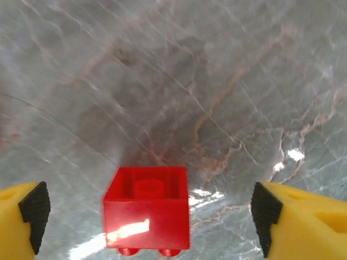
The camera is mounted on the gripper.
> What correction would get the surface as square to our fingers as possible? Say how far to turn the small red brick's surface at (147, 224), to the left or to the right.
turn it to the right by 6 deg
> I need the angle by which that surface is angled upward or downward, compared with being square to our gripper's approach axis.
upward by 22 deg
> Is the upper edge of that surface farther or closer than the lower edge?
closer
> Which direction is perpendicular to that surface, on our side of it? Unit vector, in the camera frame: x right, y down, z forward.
x=-0.01, y=0.20, z=-0.98
